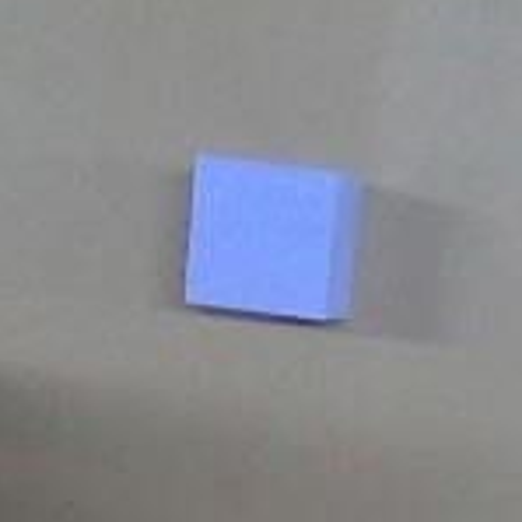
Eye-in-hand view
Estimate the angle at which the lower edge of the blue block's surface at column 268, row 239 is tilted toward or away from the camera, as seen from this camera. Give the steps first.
Normal (right, down, forward): [-0.25, 0.08, -0.96]
Result: away from the camera by 4°
